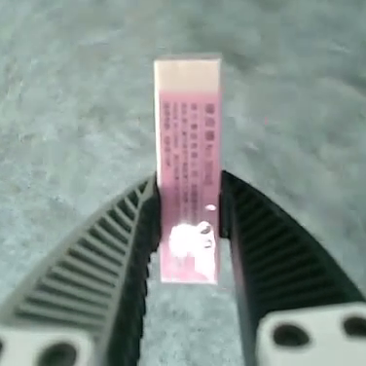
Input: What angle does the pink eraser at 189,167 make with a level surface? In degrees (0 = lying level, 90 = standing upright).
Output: 1 degree
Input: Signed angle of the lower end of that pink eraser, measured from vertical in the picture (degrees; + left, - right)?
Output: -1
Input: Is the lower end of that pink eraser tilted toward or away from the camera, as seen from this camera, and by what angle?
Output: 25 degrees away from the camera
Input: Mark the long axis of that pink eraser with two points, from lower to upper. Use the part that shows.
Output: 191,284 and 187,56
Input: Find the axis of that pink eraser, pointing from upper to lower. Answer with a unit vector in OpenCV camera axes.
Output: (0.03, 0.91, 0.42)
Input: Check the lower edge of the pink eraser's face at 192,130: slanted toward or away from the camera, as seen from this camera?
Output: Away from the camera
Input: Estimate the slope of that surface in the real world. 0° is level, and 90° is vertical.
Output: 7 degrees
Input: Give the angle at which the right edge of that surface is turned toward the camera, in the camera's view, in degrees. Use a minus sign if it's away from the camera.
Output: 3
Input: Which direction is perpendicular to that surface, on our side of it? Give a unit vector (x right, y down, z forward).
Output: (-0.07, 0.45, -0.89)
